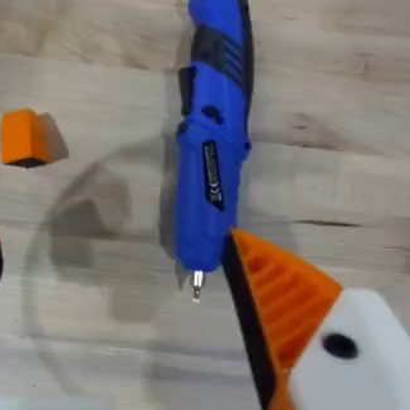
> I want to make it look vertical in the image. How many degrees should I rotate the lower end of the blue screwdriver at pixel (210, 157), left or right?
Turn it right by 7 degrees
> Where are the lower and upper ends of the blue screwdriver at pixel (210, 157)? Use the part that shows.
(192, 300) and (229, 0)
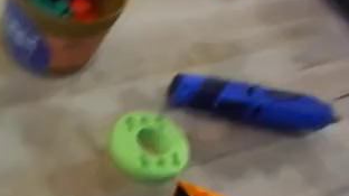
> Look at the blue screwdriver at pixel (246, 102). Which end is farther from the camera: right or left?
Right
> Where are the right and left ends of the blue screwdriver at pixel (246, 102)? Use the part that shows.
(337, 121) and (169, 86)
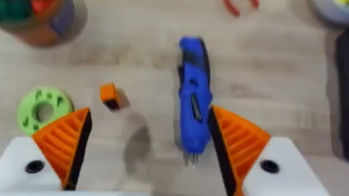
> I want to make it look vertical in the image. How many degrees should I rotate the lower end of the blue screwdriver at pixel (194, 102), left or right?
Turn it right by 2 degrees
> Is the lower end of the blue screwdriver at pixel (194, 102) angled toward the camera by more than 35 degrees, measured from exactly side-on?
No
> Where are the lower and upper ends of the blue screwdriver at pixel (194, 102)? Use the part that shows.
(192, 167) and (197, 36)
